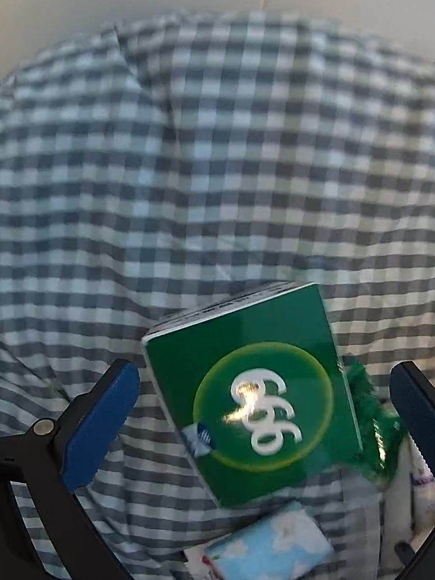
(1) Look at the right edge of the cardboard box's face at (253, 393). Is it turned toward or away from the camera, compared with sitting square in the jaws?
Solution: Away
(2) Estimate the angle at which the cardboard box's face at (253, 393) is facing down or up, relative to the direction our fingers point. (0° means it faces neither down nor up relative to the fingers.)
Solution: 16° up
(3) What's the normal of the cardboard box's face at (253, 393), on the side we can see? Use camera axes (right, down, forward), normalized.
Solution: [0.07, 0.03, -1.00]
